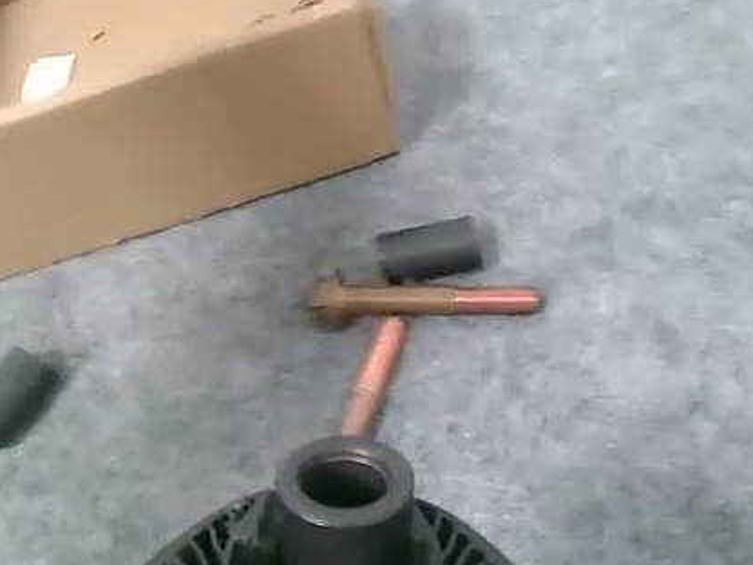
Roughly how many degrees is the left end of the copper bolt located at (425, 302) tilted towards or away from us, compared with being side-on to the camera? 6° away from us
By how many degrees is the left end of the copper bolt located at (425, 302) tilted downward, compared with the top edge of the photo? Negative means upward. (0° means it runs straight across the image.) 1
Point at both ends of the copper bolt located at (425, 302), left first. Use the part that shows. (310, 303) and (542, 300)
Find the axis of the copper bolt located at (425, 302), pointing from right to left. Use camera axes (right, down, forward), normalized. [-0.99, 0.01, 0.16]
